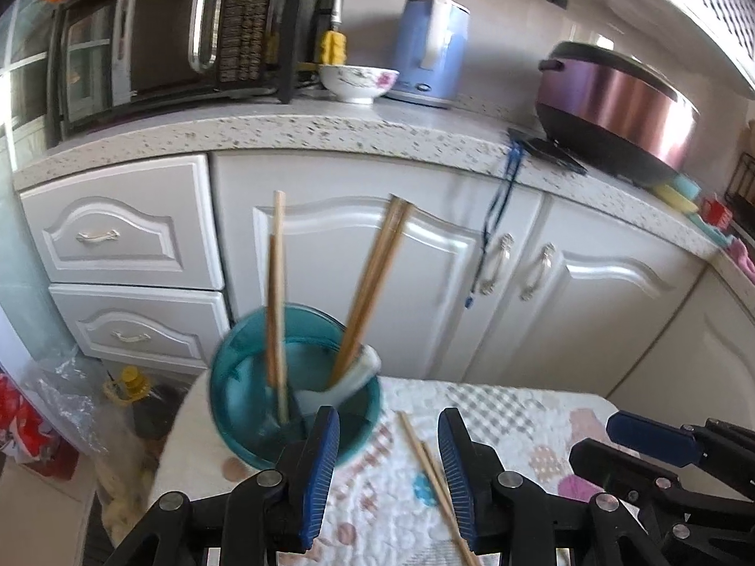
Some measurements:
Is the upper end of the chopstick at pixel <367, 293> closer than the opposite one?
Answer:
Yes
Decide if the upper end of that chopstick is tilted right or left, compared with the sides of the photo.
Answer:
Right
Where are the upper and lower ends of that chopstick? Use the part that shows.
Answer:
<402, 198> and <335, 388>
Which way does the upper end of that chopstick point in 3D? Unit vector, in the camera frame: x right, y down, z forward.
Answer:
x=0.33, y=-0.91, z=-0.27
